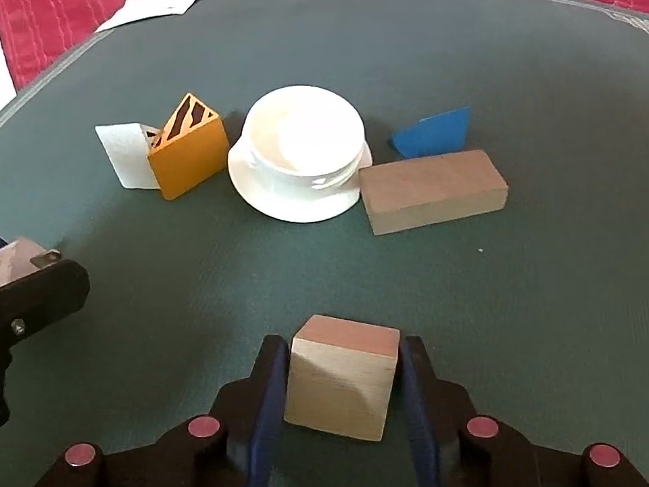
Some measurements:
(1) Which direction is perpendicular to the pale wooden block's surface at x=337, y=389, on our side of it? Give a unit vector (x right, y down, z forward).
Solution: [-0.19, 0.17, -0.97]
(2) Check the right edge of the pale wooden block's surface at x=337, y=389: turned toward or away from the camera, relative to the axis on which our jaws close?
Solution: toward the camera
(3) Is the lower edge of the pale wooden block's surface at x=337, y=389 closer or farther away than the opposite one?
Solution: farther away
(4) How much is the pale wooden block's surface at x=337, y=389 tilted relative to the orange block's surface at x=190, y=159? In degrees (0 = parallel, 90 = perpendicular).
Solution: 58 deg
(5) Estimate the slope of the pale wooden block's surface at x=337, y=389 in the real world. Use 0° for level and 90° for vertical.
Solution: 50 deg
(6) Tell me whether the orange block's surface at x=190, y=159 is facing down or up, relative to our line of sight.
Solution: down
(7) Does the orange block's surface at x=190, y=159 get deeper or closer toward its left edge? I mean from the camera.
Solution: closer
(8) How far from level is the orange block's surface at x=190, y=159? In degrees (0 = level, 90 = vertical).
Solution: 90 deg
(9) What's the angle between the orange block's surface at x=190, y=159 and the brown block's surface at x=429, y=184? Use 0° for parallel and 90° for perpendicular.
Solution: 88 deg
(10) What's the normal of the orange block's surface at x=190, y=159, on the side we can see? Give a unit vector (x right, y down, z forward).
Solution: [0.62, 0.55, -0.56]
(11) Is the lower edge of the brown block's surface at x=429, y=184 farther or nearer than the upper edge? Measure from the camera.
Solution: nearer
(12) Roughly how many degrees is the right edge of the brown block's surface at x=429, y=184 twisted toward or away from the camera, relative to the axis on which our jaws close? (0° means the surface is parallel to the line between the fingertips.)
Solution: 4 deg toward the camera
